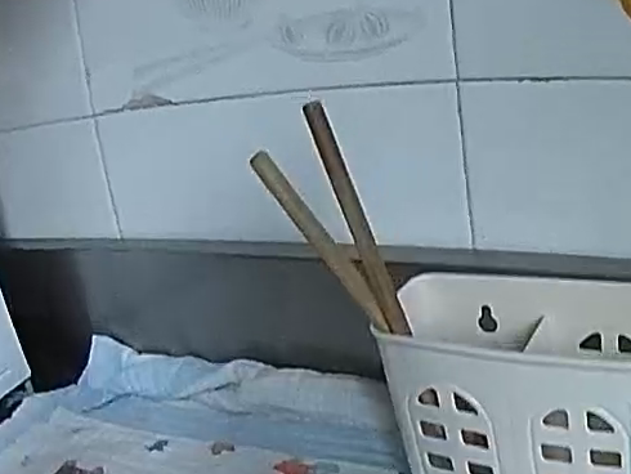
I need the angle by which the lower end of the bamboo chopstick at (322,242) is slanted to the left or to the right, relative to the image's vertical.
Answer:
right by 38 degrees
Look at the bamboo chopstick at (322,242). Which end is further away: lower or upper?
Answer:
lower
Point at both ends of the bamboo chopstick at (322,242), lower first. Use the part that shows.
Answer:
(390,330) and (254,154)
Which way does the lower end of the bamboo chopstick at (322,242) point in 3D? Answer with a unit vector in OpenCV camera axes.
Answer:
x=0.60, y=0.76, z=0.25
